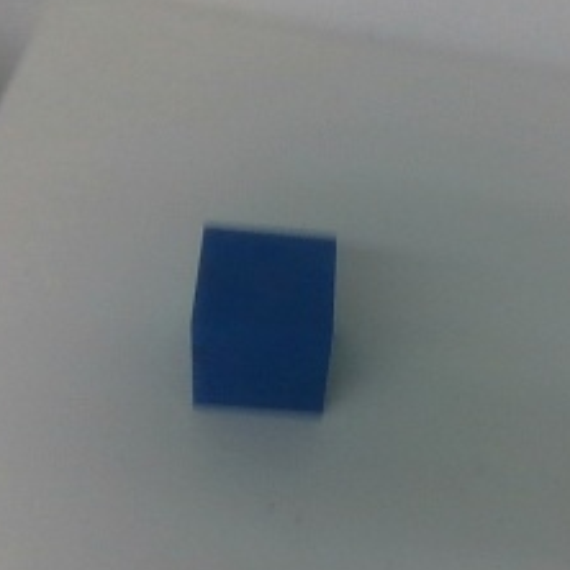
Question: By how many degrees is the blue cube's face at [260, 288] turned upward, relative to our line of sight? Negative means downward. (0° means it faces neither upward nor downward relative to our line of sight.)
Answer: 43

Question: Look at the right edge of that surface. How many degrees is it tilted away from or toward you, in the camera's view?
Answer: Away by 4 deg

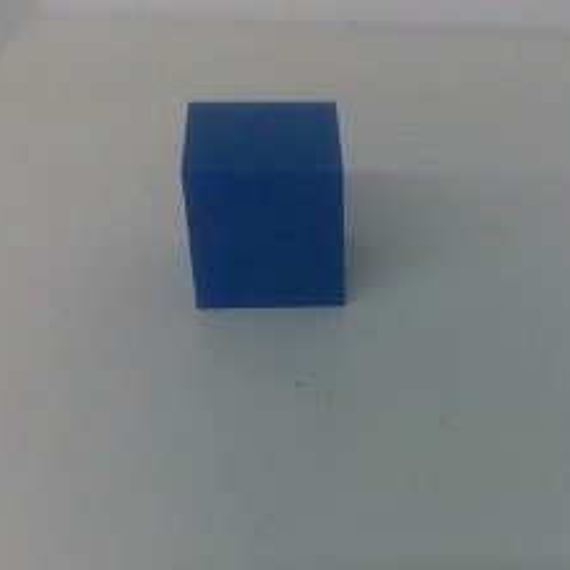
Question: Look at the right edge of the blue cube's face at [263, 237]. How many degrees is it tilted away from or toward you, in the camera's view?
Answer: Toward by 3 deg

